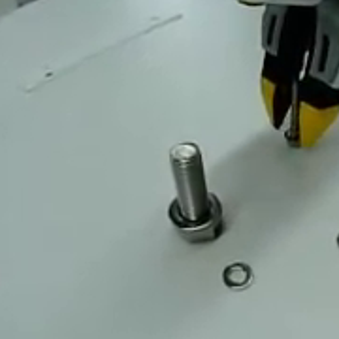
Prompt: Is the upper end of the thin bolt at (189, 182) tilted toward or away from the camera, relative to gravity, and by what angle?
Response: away from the camera by 4°

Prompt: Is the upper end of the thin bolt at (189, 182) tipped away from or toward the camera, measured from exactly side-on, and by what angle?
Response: toward the camera by 37°

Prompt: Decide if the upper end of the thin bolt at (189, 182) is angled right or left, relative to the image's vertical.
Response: left

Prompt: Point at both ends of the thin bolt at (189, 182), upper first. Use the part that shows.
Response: (182, 143) and (197, 222)

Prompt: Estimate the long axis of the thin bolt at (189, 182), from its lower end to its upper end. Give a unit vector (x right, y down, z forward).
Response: x=-0.18, y=-0.81, z=-0.56

